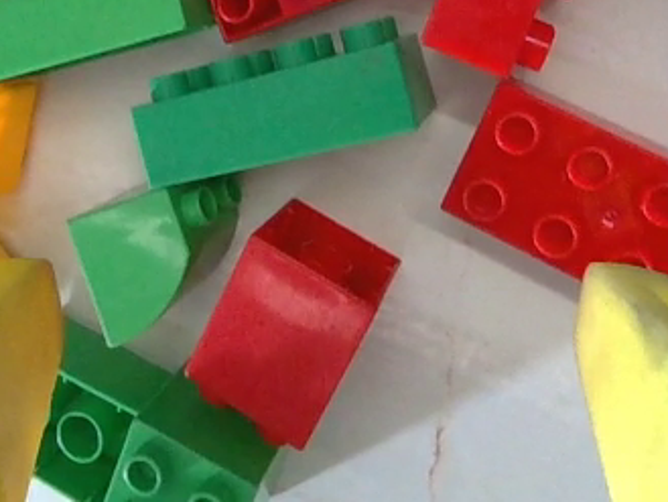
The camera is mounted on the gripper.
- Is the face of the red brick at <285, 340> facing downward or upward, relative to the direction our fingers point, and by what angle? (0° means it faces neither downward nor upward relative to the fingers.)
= up by 24 degrees
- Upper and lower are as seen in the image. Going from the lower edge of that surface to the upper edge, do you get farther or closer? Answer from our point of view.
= closer
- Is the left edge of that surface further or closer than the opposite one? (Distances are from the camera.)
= further
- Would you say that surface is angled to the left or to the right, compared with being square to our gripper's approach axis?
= left
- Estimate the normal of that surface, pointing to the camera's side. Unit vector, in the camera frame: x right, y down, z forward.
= x=-0.26, y=0.31, z=-0.91
